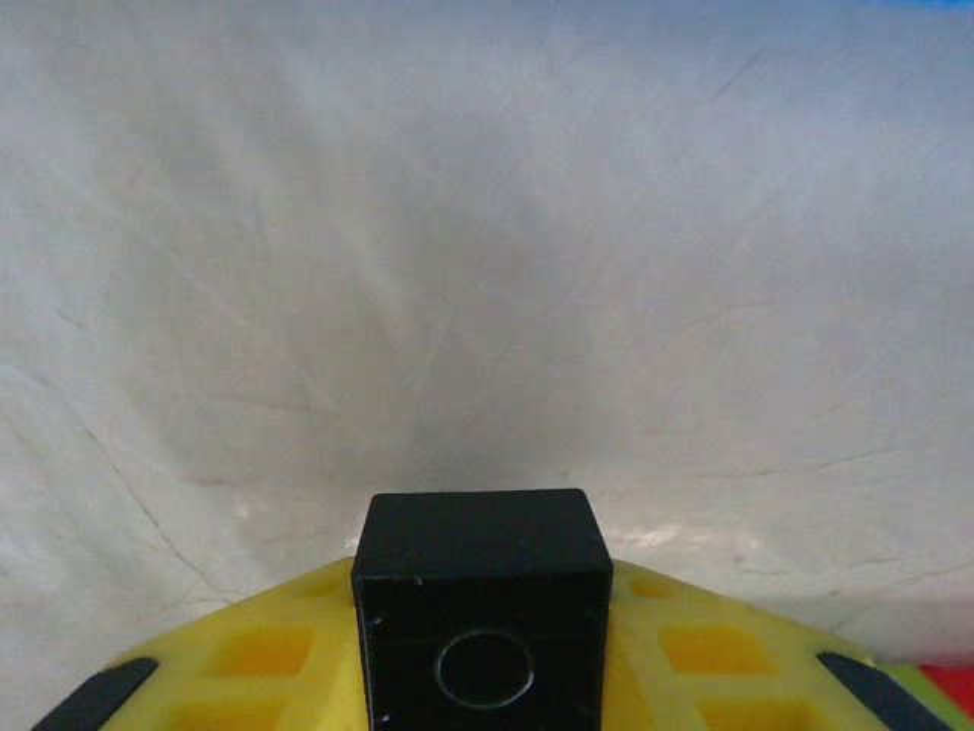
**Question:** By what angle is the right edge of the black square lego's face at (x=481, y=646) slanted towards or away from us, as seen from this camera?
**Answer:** 2 deg away

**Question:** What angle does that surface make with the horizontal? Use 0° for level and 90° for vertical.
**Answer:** 3 deg

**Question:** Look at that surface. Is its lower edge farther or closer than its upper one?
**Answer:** farther

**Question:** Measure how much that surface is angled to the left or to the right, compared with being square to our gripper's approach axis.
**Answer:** 1 deg right

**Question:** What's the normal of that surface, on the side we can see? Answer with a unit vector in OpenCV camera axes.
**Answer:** [0.04, 0.27, -0.96]

